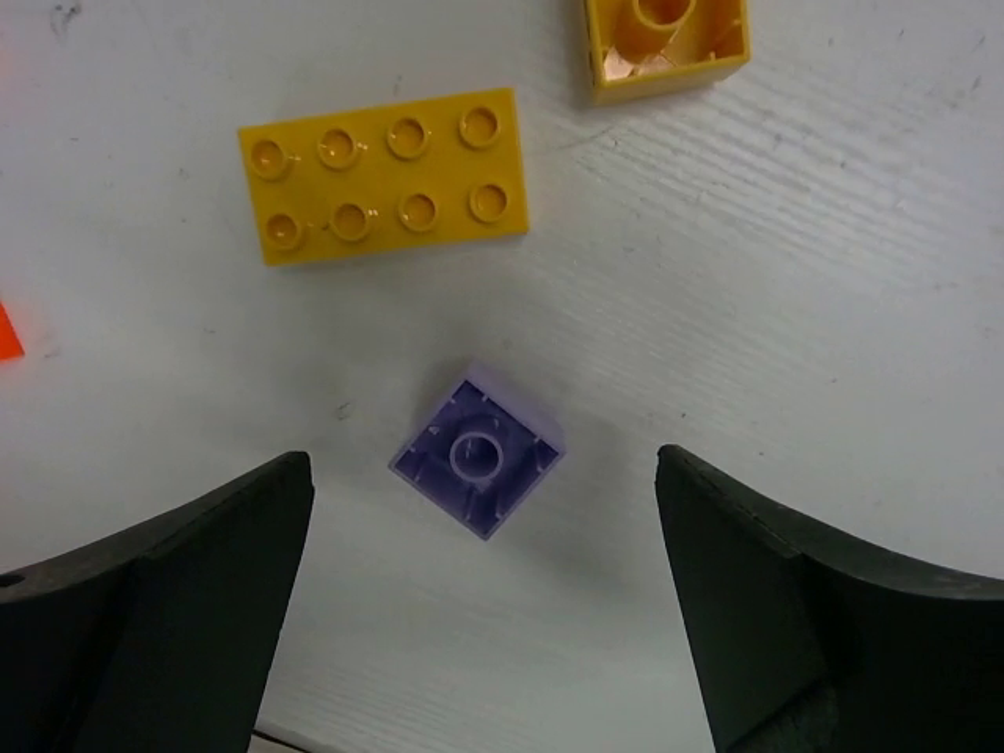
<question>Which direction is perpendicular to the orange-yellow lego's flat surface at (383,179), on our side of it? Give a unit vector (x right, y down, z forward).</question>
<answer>[-0.05, 0.24, -0.97]</answer>
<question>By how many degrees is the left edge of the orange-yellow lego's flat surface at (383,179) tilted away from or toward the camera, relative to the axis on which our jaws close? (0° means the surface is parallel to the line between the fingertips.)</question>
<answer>away by 3°</answer>
